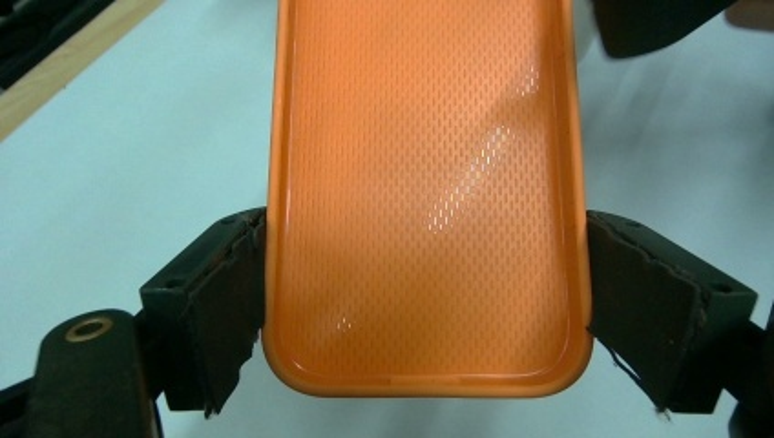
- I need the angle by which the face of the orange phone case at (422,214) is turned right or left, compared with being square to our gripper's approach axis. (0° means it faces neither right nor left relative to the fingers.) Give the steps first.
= Normal (right, down, forward): x=-0.01, y=-0.14, z=-0.99
Fingers: x=0.00, y=-0.30, z=0.95
Result: Left by 1 degree.
